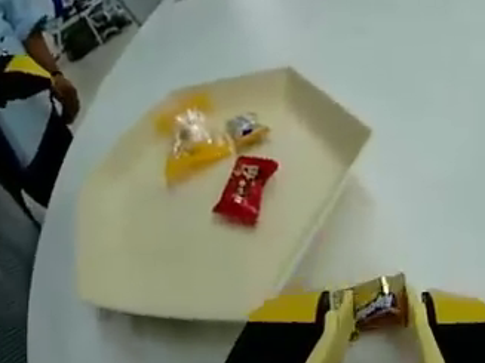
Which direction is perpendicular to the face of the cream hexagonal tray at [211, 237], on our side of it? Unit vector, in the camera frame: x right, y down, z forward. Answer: x=-0.35, y=-0.65, z=-0.67
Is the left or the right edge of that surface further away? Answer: Left.
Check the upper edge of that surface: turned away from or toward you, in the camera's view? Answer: Away.
